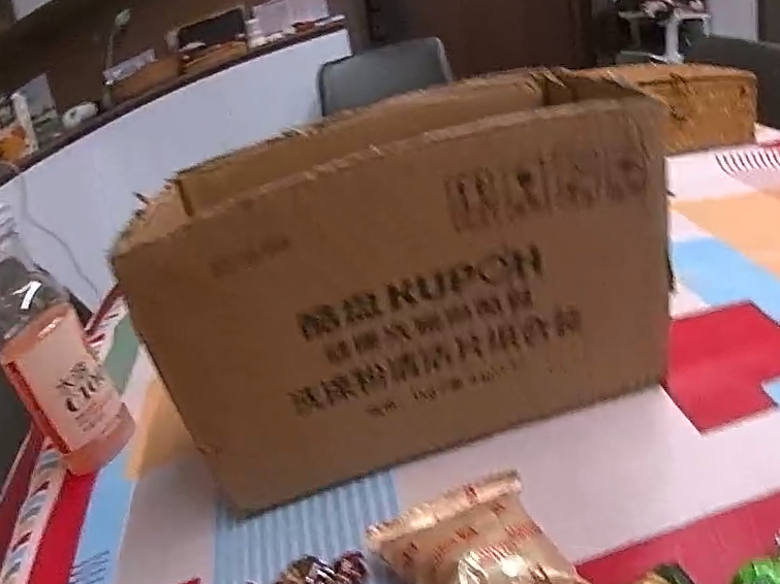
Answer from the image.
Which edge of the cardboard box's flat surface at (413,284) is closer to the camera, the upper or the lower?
Upper.
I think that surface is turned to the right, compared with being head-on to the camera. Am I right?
Yep.
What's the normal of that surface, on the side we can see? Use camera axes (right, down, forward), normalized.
(0.10, 0.42, -0.90)
